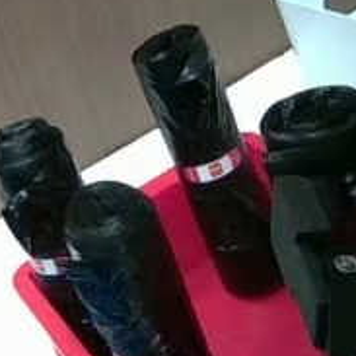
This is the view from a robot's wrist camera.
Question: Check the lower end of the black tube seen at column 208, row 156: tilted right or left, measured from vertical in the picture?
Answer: Right

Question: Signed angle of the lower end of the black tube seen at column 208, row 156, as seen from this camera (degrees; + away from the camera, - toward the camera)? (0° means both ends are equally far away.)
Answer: 29

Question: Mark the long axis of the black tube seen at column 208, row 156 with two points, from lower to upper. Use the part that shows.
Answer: column 259, row 293 and column 162, row 31

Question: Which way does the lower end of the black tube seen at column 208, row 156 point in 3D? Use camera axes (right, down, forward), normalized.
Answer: (0.31, 0.82, 0.48)

